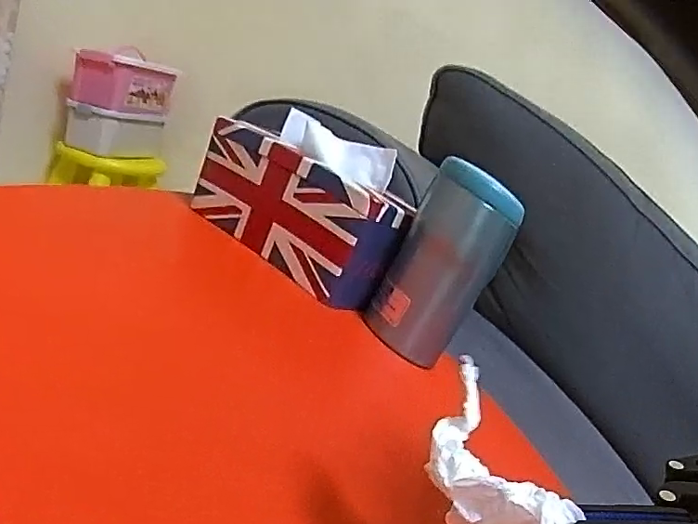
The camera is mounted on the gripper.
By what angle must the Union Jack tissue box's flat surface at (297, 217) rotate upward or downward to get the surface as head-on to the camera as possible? turn it downward by 6°
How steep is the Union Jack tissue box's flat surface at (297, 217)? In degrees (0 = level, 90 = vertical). 89°
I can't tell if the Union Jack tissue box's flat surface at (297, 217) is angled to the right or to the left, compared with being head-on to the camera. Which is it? to the left
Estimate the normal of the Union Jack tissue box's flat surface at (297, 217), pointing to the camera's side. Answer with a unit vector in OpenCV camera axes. (-0.52, -0.05, -0.85)
